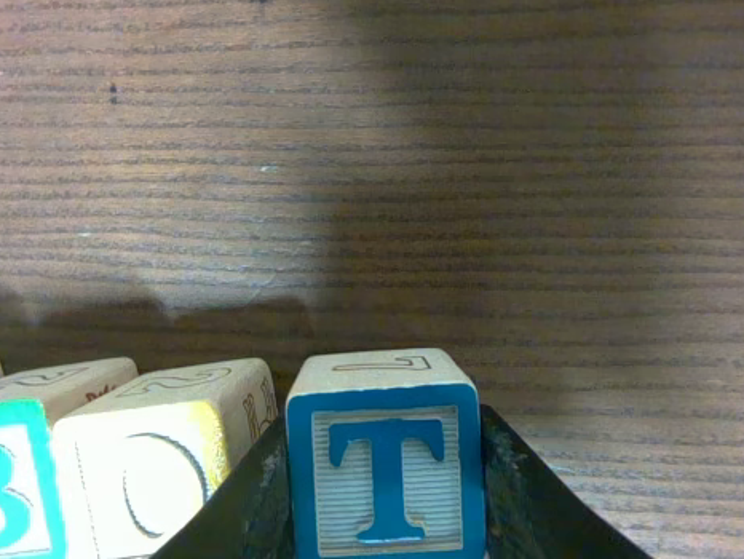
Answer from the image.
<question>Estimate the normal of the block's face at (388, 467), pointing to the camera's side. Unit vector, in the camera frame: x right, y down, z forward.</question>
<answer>x=0.00, y=0.07, z=-1.00</answer>
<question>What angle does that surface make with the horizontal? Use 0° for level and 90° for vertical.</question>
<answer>5 degrees.</answer>
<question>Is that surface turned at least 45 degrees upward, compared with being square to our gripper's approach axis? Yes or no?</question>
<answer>No.</answer>
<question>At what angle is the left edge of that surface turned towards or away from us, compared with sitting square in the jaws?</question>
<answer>0 degrees.</answer>
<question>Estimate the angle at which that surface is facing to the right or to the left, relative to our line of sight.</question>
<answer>Right by 2 degrees.</answer>
